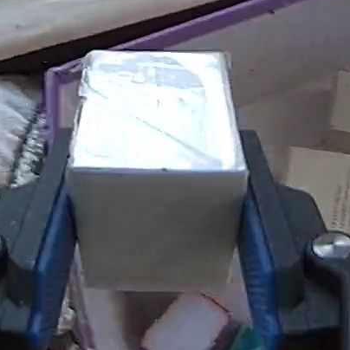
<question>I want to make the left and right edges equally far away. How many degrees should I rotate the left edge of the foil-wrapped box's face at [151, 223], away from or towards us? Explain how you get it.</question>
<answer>Normal (right, down, forward): x=-0.02, y=0.69, z=-0.72
Result: turn it towards us by 5°</answer>
